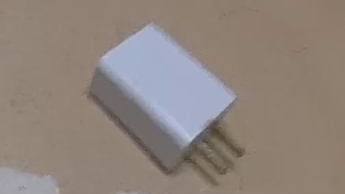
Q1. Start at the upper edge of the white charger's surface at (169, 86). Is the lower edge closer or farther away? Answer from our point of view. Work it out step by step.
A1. Normal (right, down, forward): (0.27, -0.57, -0.78)
Result: Closer

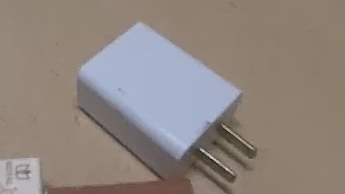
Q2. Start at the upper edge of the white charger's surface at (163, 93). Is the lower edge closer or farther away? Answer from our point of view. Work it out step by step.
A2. Normal (right, down, forward): (0.11, -0.57, -0.81)
Result: Closer

